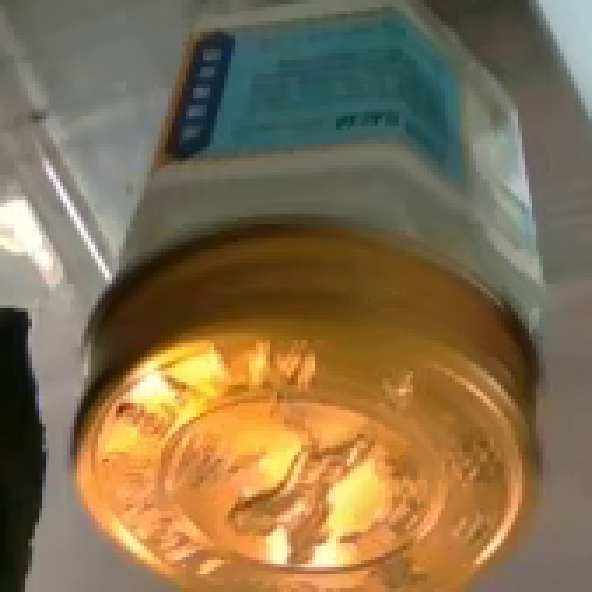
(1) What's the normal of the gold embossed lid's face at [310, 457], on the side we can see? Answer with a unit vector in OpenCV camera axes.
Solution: x=-0.13, y=0.60, z=-0.79
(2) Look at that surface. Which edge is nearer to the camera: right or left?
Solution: Right
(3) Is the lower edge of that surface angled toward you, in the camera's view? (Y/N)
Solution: N
